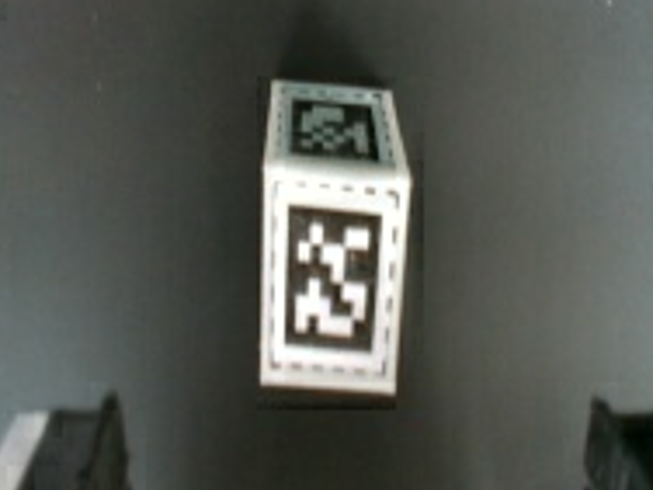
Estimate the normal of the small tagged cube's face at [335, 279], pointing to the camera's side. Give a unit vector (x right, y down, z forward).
(0.01, 0.46, -0.89)

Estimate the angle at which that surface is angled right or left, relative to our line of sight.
2 degrees right.

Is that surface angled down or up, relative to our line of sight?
Down.

